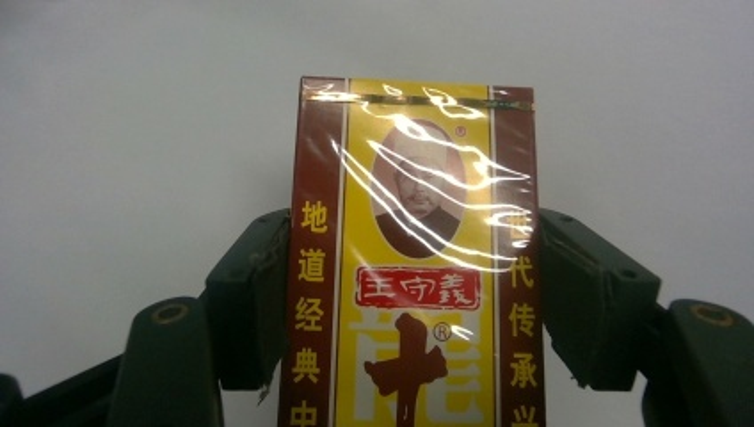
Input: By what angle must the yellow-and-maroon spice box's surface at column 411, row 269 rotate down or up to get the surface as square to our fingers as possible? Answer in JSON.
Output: {"turn": "down", "degrees": 29}
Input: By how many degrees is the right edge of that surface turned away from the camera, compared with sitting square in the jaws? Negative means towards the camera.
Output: 0
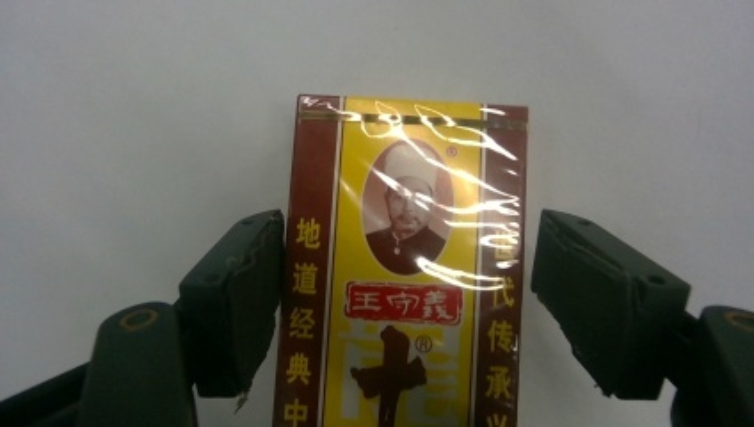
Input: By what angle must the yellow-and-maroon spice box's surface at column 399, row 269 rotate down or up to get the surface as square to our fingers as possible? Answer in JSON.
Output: {"turn": "down", "degrees": 22}
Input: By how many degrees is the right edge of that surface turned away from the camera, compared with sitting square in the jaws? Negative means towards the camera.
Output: -1
